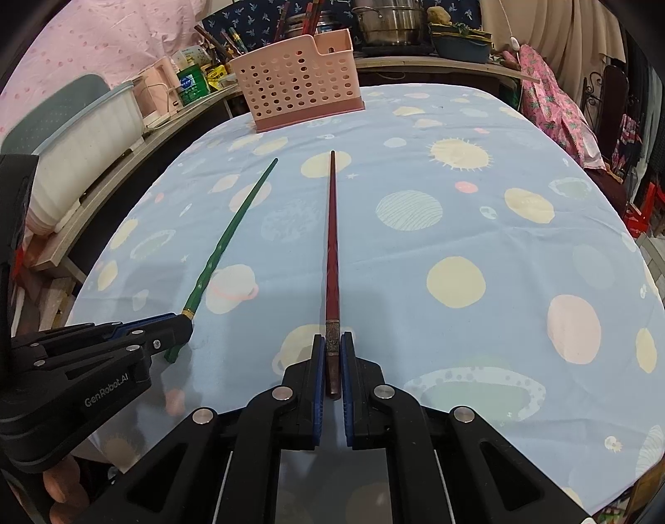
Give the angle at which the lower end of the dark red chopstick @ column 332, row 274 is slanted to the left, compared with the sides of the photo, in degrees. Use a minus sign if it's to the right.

0

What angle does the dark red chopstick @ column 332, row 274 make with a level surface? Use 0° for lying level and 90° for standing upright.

2°

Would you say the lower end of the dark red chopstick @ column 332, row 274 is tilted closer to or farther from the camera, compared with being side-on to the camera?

closer

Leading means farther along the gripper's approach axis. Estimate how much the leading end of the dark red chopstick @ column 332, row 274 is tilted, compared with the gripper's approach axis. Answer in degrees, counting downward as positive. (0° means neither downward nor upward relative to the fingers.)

-37

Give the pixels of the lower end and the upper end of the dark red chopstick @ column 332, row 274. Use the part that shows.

column 333, row 399 and column 332, row 150

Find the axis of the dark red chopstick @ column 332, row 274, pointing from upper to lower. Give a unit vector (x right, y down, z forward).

[0.00, 0.74, -0.67]

